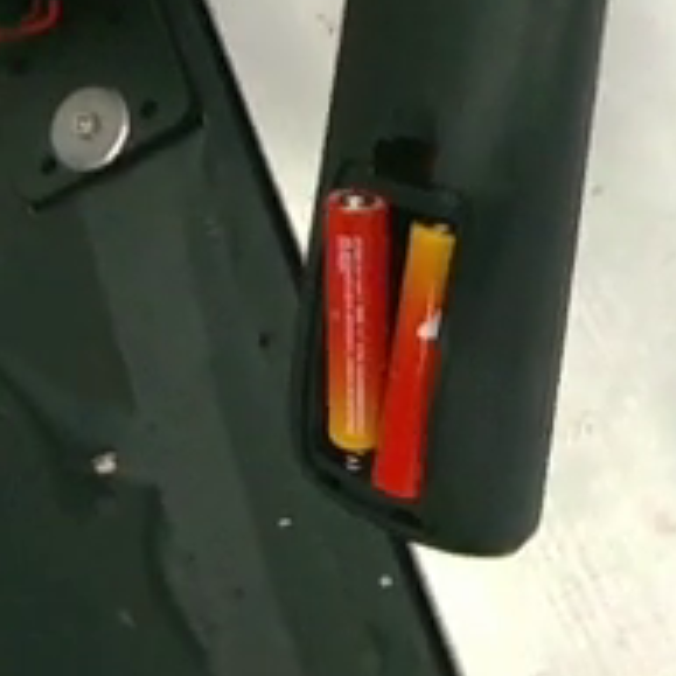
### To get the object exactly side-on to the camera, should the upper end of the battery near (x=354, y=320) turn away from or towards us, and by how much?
turn it away from us by 17 degrees

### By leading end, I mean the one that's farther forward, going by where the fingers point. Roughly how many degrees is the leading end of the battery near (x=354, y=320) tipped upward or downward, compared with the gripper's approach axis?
up by 40 degrees

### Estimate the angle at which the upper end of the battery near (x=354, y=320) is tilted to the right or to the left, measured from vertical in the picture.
0 degrees

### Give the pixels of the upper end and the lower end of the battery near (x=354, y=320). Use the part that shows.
(x=354, y=190) and (x=355, y=457)

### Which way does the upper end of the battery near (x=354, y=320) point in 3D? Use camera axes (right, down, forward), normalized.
(-0.01, -0.95, -0.30)

